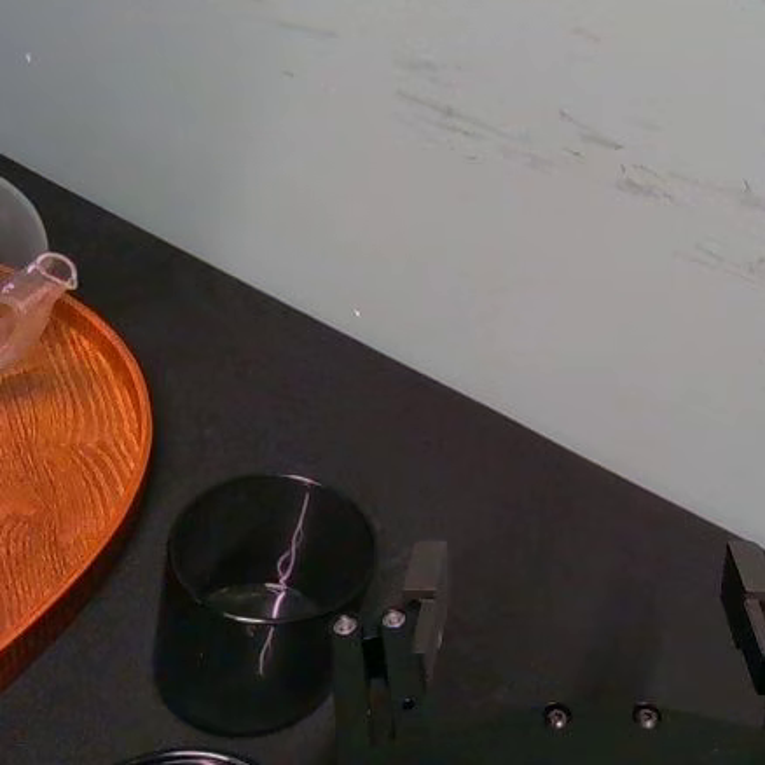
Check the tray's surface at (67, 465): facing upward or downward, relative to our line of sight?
Up
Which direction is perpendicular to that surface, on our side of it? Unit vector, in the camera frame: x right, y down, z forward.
x=0.21, y=-0.81, z=-0.54
